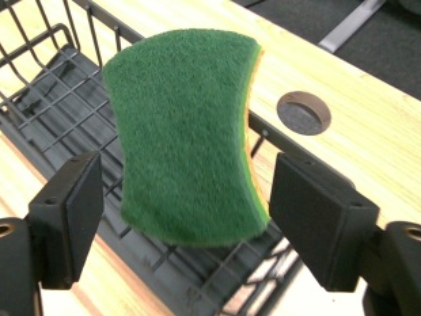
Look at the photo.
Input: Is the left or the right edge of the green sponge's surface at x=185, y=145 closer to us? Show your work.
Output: Normal (right, down, forward): [-0.27, 0.11, -0.96]
Result: right
